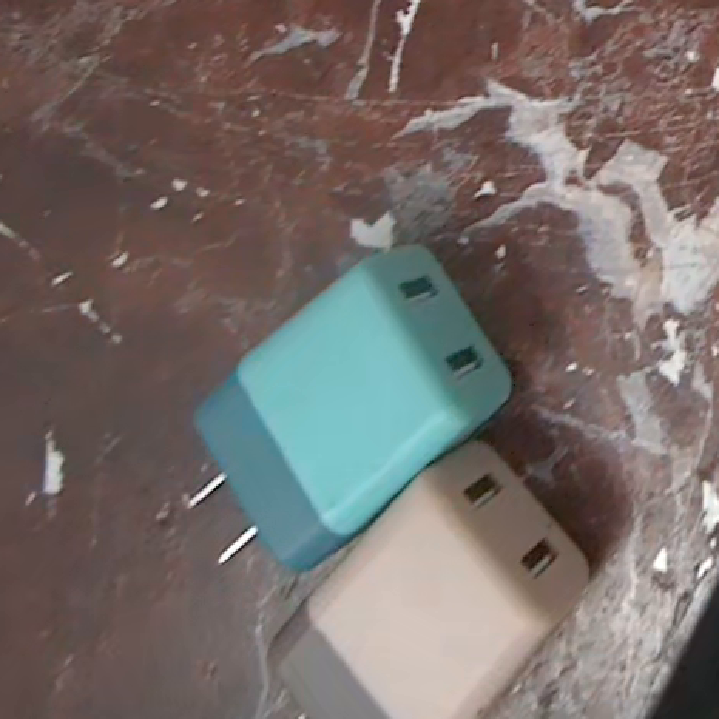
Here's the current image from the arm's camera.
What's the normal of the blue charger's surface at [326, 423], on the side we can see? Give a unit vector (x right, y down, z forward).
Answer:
x=-0.52, y=0.18, z=-0.84
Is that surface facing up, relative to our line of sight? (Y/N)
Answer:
N
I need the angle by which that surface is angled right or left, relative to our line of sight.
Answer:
Left by 33°.
